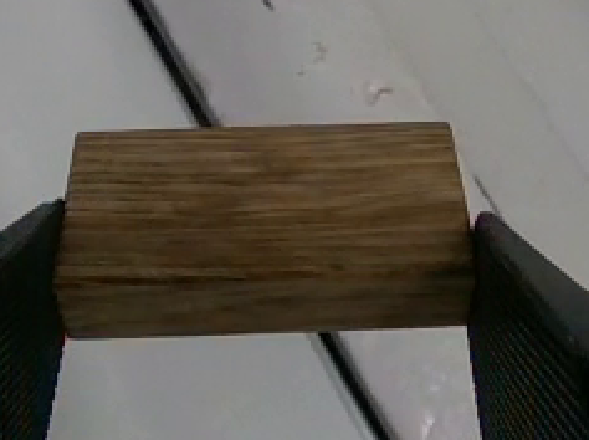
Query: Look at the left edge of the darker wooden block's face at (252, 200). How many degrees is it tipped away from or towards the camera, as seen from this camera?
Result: Away from the camera by 3 degrees.
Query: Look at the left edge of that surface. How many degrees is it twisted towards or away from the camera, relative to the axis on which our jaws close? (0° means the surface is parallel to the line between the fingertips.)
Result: 0 degrees.
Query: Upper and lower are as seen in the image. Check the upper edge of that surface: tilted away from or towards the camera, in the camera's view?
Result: Away from the camera.
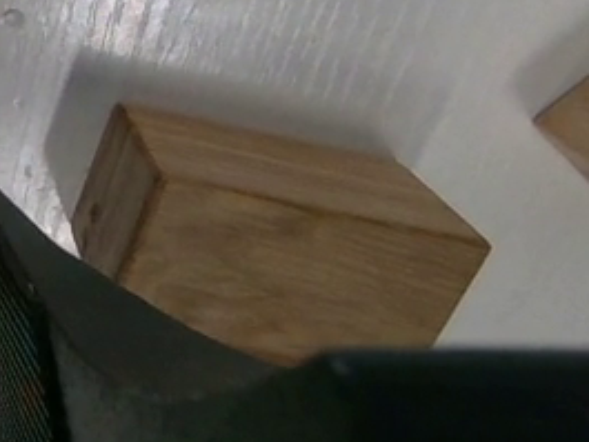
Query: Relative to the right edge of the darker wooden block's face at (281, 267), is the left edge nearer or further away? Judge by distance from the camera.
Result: Nearer.
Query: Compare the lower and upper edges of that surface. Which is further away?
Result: The lower edge.
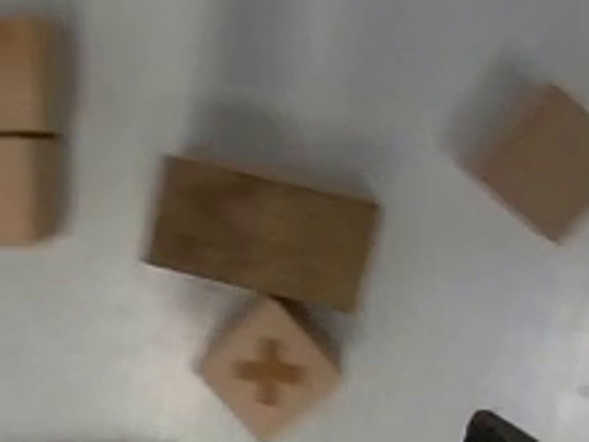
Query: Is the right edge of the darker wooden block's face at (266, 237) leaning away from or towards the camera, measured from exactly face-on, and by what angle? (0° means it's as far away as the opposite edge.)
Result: Towards the camera by 4 degrees.
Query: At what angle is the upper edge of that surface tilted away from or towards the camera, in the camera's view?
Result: Towards the camera by 5 degrees.
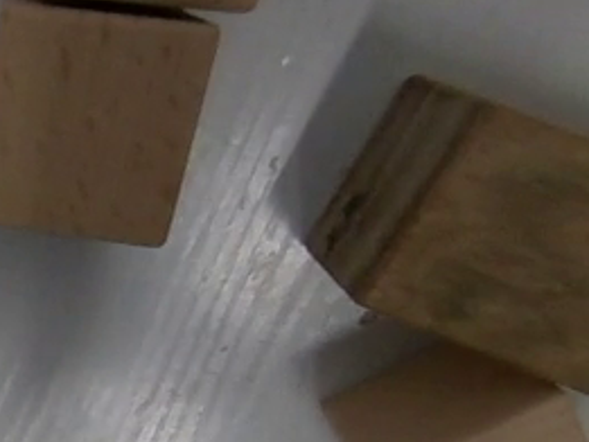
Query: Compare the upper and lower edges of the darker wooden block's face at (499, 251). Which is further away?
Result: The lower edge.
